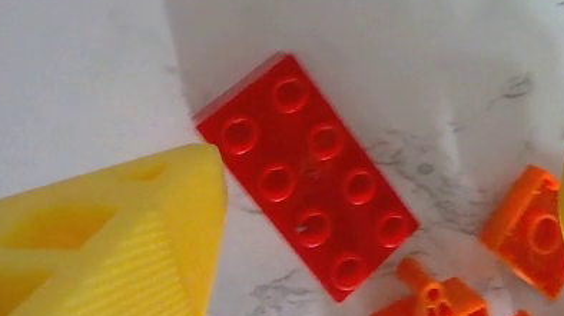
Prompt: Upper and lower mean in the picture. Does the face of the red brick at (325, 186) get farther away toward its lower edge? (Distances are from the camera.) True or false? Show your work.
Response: Normal (right, down, forward): [0.19, 0.22, -0.96]
Result: true

